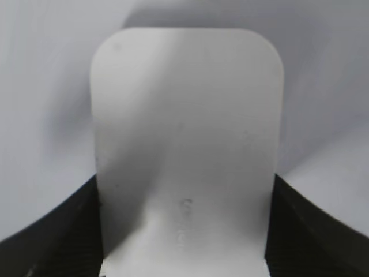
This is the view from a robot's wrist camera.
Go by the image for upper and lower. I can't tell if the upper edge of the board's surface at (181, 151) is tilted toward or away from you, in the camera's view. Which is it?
Toward me
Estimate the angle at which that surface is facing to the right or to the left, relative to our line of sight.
0°
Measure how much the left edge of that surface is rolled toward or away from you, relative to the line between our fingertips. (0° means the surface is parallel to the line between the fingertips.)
Away from me by 1°
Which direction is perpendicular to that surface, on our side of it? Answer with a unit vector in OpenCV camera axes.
[0.01, 0.28, -0.96]
